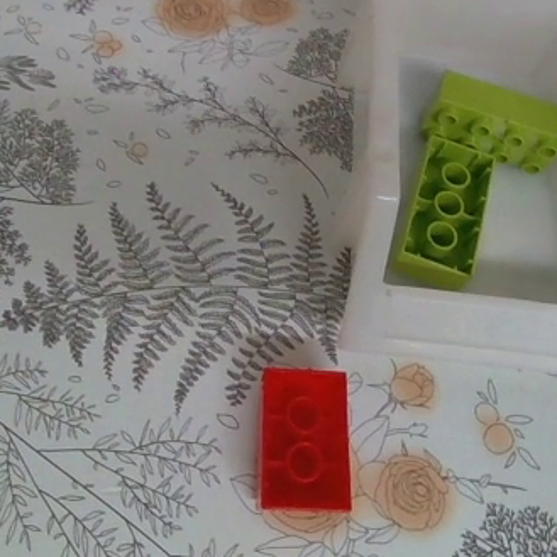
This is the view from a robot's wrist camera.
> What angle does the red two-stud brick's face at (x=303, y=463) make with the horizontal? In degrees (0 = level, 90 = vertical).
7°
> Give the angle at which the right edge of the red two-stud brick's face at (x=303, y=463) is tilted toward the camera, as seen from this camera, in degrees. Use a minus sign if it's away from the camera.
-3
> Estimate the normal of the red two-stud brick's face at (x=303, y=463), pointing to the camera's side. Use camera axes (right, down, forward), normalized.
x=0.01, y=-0.33, z=-0.94
